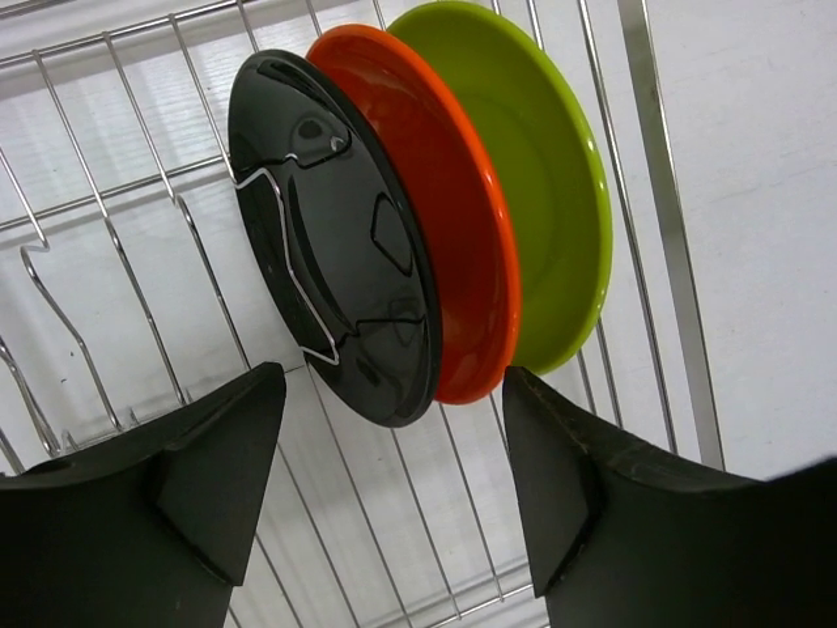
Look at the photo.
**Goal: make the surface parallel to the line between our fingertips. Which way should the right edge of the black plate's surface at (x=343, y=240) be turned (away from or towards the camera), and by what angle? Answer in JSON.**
{"turn": "away", "degrees": 49}

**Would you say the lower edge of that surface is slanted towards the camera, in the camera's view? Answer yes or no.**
No

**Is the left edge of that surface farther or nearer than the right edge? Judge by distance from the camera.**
Farther

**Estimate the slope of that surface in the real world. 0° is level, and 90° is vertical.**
65 deg

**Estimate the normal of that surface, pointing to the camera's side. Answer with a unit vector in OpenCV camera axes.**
(-0.75, 0.38, -0.54)

